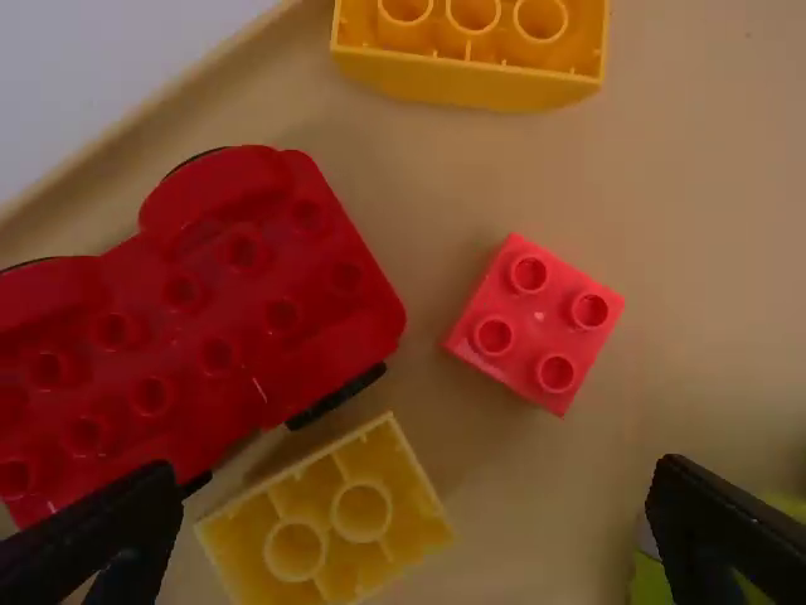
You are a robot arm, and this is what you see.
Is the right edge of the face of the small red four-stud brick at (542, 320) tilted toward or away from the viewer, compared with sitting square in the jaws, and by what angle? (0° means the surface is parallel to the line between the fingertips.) away from the viewer by 3 degrees
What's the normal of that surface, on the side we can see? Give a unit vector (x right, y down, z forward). x=0.03, y=-0.07, z=-1.00
